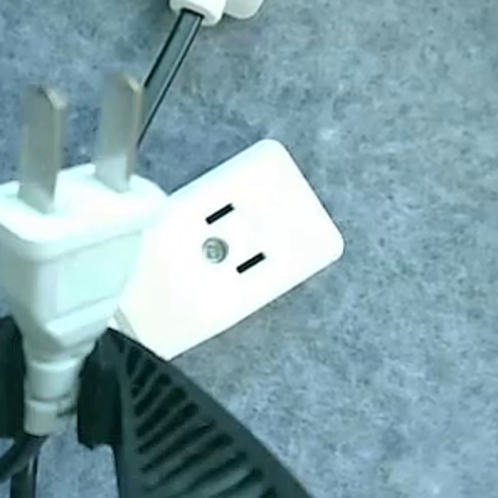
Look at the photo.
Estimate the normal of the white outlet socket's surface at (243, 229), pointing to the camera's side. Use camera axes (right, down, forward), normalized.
[0.25, -0.11, -0.96]
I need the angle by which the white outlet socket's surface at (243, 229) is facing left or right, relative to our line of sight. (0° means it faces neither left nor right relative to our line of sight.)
14° right
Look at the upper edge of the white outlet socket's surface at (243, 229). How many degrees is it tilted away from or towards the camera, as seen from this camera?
8° away
